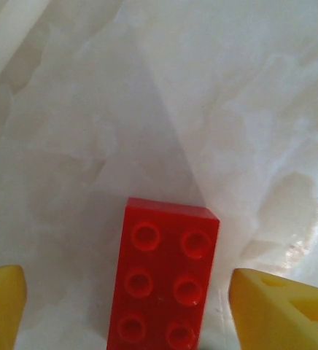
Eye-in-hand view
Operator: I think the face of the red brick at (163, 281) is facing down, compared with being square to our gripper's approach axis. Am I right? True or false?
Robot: False.
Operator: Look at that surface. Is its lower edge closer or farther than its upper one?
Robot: Farther.
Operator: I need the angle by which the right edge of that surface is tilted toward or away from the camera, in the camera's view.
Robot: 4° away from the camera.
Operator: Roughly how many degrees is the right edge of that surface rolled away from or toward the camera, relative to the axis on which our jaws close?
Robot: 3° toward the camera.
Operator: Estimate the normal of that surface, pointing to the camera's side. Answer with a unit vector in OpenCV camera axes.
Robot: x=0.05, y=0.10, z=-0.99
